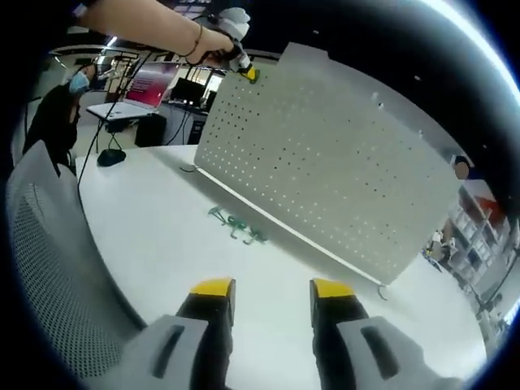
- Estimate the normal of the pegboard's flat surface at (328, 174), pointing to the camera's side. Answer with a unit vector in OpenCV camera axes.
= [-0.44, 0.22, -0.87]
